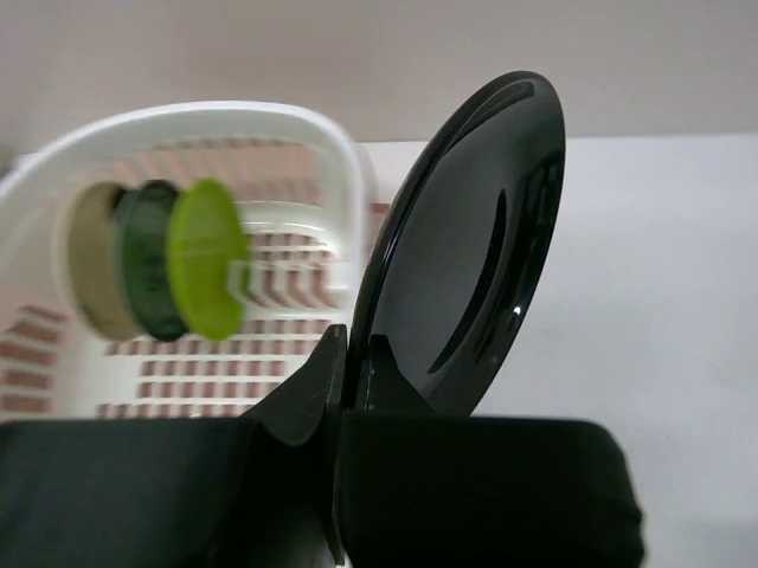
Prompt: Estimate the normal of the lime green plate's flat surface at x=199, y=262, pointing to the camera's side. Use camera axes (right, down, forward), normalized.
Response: [0.99, -0.05, -0.11]

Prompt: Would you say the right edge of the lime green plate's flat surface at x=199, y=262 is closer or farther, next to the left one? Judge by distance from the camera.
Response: farther

